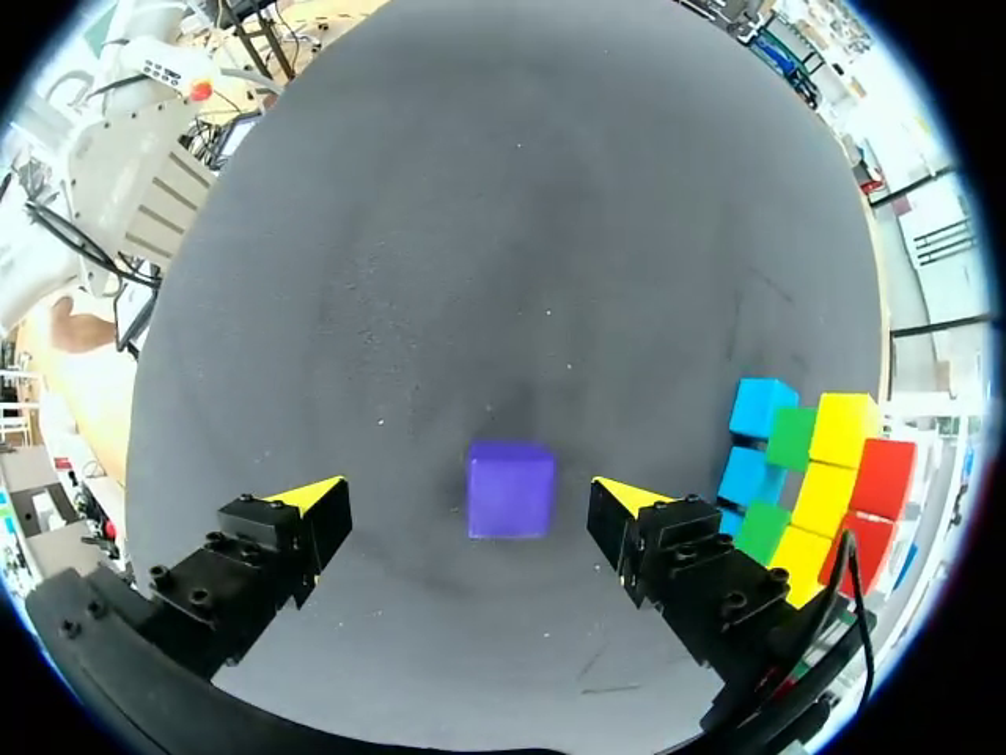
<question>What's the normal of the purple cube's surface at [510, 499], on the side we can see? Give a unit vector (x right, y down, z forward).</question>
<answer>x=0.10, y=-0.01, z=-0.99</answer>
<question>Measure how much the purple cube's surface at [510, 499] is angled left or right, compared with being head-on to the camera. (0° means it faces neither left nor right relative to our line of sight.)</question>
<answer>Right by 8°</answer>
